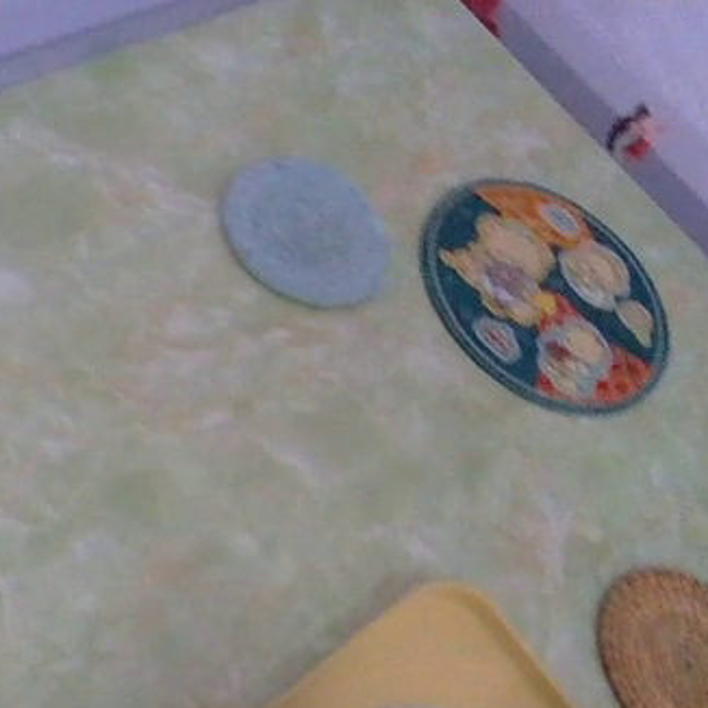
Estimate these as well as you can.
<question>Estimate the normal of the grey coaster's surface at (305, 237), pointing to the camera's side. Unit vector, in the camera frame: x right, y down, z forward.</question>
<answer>[0.42, -0.52, -0.74]</answer>
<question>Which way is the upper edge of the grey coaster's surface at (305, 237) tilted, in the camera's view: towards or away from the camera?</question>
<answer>away</answer>
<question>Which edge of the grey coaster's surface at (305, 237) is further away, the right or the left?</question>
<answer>right</answer>
